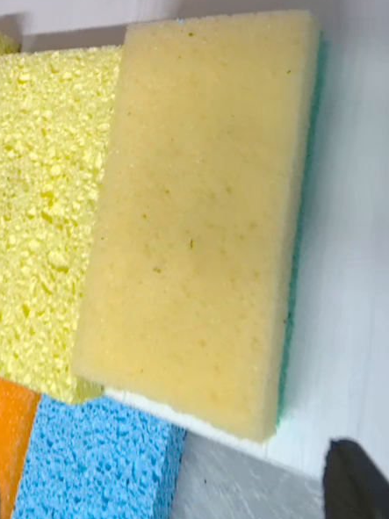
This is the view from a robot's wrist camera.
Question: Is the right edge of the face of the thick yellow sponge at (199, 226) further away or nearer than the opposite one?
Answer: Nearer.

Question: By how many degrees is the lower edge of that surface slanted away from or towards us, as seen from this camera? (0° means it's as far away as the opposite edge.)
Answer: 7 degrees towards us.

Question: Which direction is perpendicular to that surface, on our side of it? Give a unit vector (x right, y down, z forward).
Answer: x=-0.53, y=-0.07, z=-0.84

